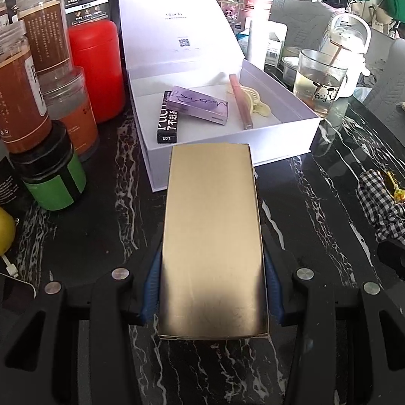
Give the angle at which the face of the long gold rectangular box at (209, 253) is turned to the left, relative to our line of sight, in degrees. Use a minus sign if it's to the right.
1
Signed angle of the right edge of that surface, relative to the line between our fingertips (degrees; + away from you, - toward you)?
-1
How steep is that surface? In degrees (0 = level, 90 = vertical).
9°
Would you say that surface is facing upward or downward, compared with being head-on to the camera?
Upward
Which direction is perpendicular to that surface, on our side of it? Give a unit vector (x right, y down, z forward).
x=-0.04, y=-0.45, z=-0.89
